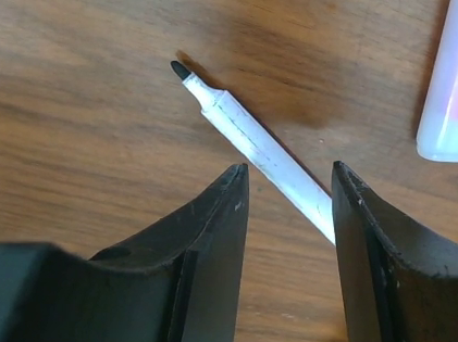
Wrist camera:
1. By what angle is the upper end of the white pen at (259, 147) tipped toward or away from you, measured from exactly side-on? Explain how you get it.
Ends: upper (174, 60); lower (344, 232)
Axis, lower to upper (right, down, forward): (-0.67, -0.63, -0.38)
Result: 25° toward me
